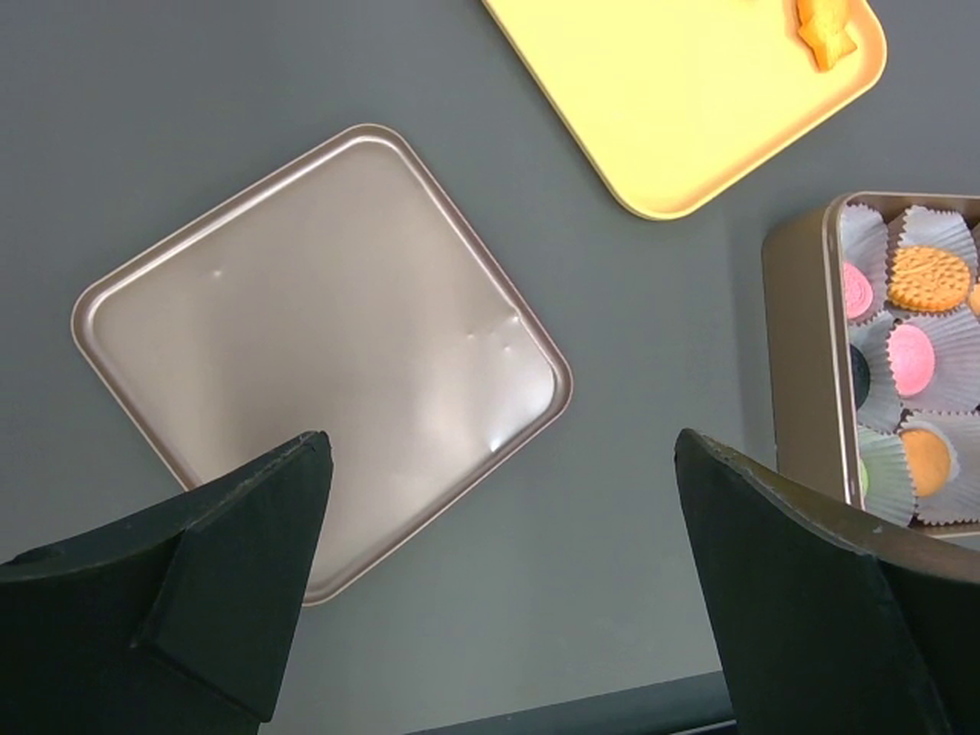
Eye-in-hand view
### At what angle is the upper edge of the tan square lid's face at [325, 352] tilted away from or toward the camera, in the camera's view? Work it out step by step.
Normal (right, down, forward): (0.18, -0.08, -0.98)
Result: 6 deg away

